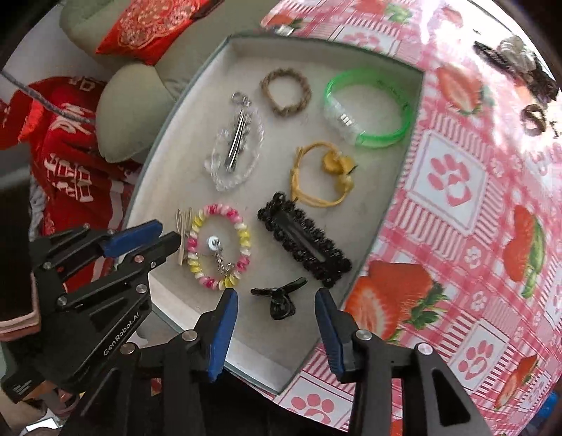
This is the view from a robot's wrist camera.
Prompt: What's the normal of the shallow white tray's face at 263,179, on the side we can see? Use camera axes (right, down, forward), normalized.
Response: x=-0.26, y=-0.10, z=-0.96

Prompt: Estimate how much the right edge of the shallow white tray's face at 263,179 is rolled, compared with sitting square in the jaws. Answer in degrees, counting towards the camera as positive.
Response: 17

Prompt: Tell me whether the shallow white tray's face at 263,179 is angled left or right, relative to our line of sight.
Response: left

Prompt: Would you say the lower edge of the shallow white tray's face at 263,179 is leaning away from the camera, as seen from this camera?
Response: no

